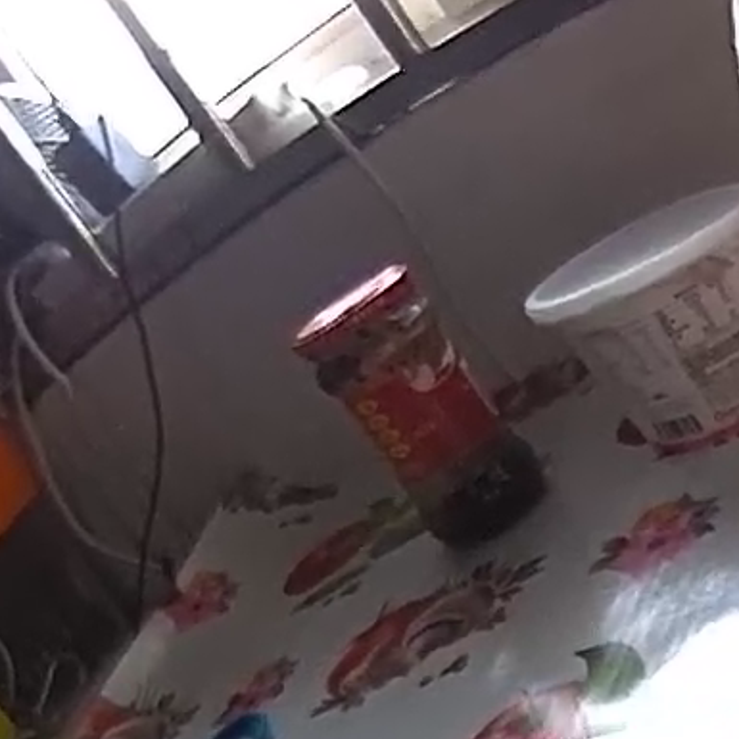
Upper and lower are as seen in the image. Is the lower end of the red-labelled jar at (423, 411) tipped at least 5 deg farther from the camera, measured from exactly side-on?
yes
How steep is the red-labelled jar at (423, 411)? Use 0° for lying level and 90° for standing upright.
87 deg
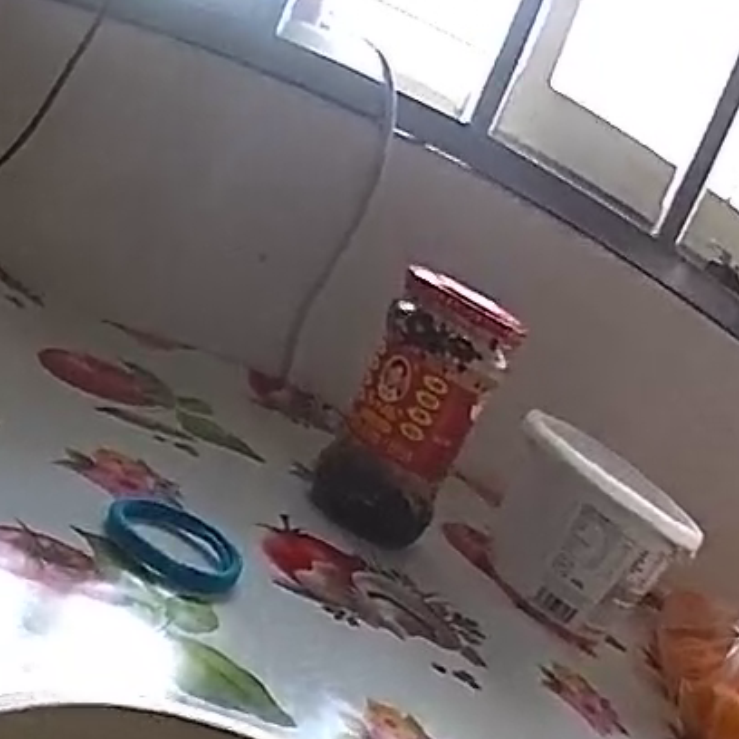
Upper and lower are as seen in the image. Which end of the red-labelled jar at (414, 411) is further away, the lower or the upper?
the lower end
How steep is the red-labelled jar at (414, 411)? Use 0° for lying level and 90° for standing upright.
88 deg
